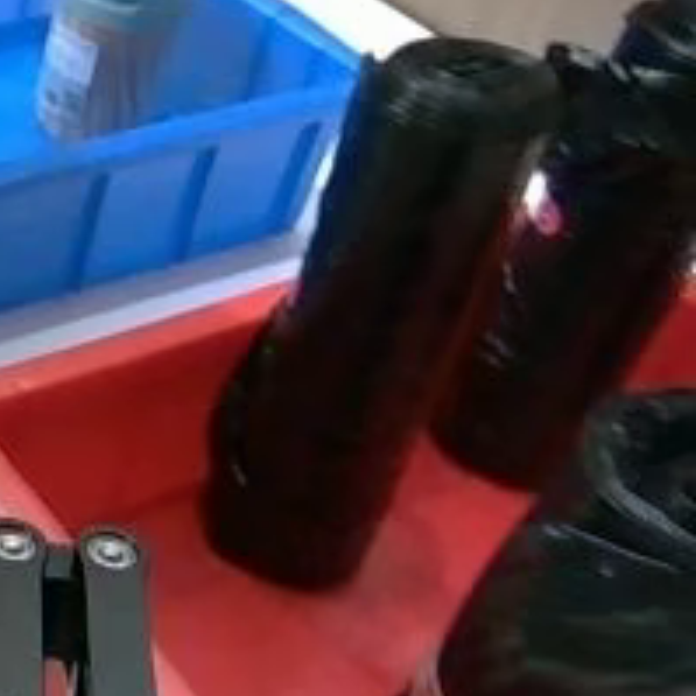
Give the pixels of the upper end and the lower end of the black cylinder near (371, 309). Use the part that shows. (494, 43) and (248, 570)
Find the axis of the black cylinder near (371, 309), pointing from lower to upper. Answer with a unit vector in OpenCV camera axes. (0.34, -0.74, -0.58)
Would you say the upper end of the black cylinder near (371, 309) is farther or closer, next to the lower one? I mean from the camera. Closer
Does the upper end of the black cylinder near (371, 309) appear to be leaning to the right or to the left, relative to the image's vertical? To the right
